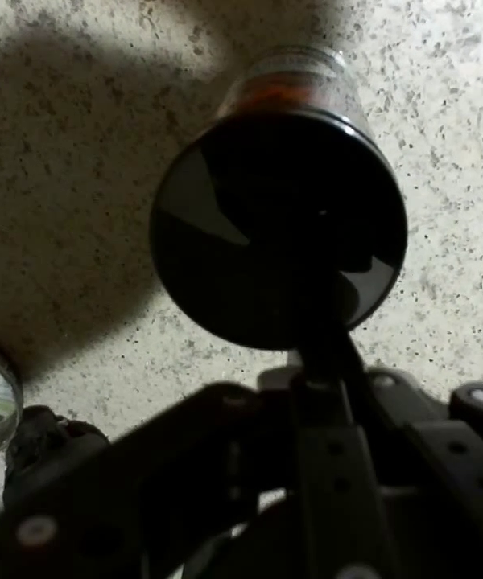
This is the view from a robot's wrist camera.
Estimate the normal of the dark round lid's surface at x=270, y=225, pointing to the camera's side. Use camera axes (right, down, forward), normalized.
(-0.07, 0.36, -0.93)
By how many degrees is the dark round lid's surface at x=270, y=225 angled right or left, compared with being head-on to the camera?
1 deg left
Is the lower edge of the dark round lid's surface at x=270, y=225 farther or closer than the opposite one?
Farther
